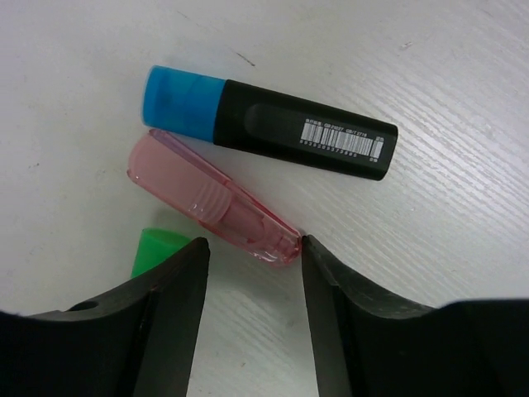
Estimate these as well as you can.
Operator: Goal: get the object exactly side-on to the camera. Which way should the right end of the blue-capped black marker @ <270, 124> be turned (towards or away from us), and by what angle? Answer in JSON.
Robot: {"turn": "away", "degrees": 5}
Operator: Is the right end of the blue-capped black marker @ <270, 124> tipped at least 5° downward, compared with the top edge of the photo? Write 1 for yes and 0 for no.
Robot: 1
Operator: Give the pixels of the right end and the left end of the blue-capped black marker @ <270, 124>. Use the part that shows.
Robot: <391, 156> and <144, 93>
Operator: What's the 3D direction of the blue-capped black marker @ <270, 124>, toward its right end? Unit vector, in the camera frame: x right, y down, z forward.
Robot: x=0.97, y=0.25, z=-0.03
